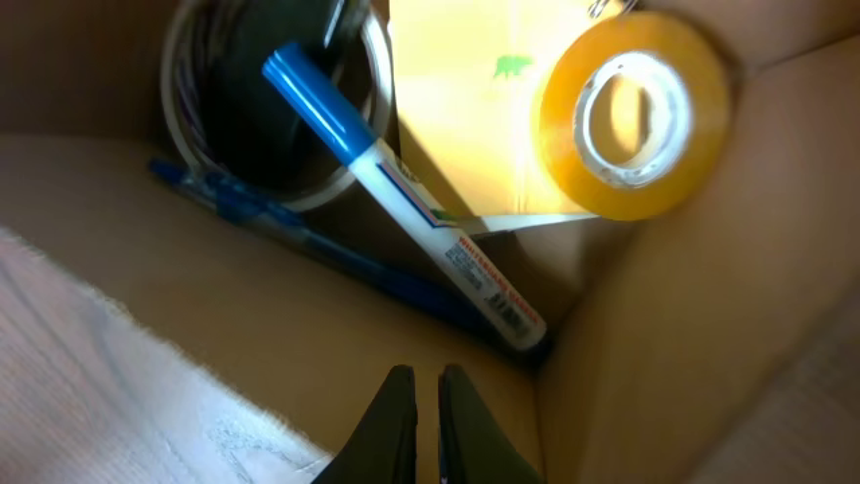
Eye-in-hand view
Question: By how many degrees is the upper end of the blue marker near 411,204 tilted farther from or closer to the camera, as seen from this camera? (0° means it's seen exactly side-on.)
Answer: closer to the camera by 11°

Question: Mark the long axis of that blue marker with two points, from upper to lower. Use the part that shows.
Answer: 275,52 and 538,347

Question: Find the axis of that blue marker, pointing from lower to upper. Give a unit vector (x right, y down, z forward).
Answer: [-0.65, -0.72, -0.25]

